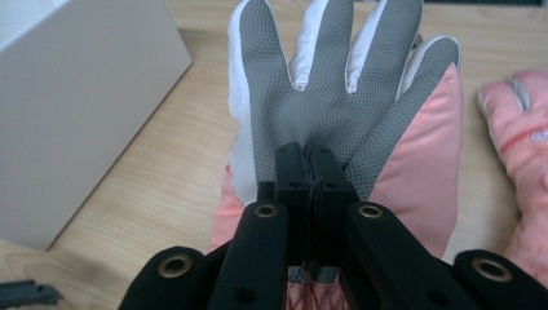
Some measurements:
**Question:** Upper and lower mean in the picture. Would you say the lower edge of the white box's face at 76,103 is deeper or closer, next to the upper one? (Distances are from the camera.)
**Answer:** Deeper

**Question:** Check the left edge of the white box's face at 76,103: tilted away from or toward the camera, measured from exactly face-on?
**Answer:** Toward

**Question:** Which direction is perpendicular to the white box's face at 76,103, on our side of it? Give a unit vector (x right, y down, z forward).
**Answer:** (0.92, 0.23, -0.32)

